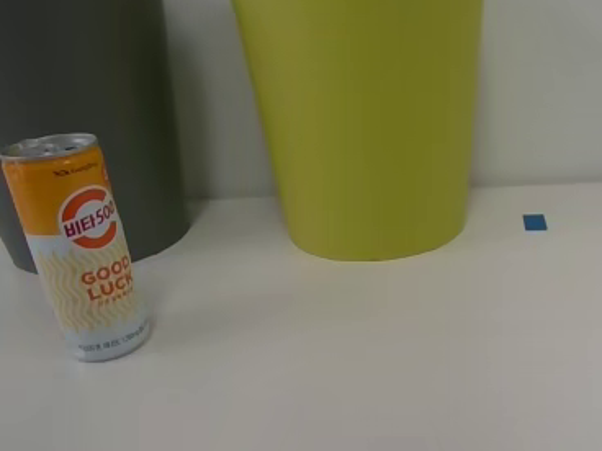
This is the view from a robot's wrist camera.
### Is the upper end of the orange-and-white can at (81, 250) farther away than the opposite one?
no

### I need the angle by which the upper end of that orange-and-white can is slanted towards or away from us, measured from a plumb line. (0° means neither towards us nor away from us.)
0°

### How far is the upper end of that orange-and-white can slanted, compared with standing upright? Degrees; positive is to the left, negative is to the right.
0

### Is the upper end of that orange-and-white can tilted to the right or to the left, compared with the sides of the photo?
to the left

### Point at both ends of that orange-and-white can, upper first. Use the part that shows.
(45, 136) and (115, 356)

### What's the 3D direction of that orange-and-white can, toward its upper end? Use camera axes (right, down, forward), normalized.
x=-0.12, y=-0.93, z=-0.36

